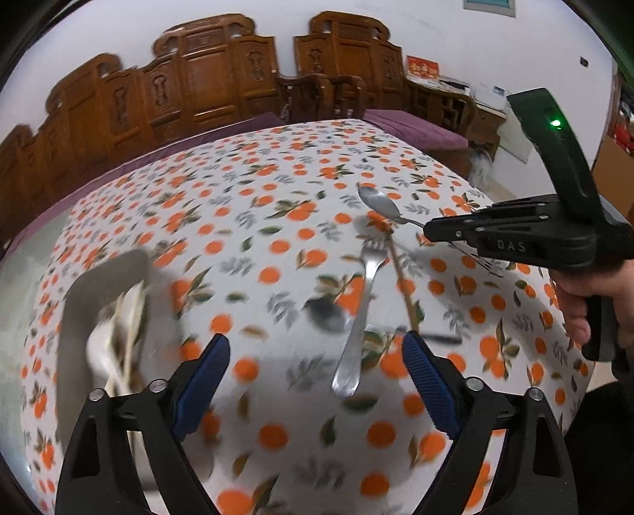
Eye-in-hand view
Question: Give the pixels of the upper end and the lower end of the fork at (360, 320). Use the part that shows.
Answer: (376, 241) and (341, 397)

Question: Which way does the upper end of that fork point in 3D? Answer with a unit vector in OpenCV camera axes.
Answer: x=0.28, y=-0.70, z=0.66

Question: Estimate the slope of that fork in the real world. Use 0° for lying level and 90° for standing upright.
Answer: 0°

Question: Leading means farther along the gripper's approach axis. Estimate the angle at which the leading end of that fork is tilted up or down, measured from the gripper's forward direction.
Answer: up by 35°

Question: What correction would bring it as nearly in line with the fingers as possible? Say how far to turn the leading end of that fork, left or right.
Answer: turn it left by 20°

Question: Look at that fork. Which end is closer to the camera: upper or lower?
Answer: the lower end

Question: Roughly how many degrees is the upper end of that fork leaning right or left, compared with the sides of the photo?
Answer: right by 13°

